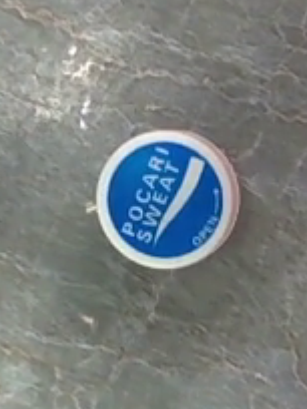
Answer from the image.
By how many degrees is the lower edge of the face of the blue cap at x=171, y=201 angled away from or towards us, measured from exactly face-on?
away by 2 degrees
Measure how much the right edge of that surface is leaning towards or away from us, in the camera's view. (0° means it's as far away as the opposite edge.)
towards by 6 degrees
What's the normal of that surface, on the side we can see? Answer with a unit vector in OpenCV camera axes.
x=-0.13, y=0.04, z=-0.99
